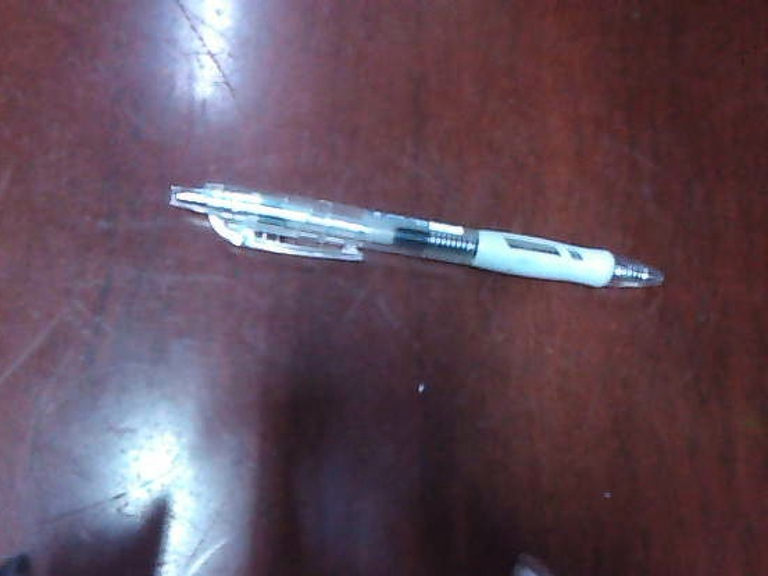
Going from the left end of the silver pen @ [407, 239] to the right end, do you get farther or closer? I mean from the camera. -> Farther
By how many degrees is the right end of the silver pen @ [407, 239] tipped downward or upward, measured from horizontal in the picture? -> Down by 8 degrees
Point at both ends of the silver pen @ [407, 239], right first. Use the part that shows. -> [664, 273] and [169, 206]
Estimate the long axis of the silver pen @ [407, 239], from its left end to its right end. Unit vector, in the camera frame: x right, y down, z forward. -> (0.98, 0.13, 0.11)
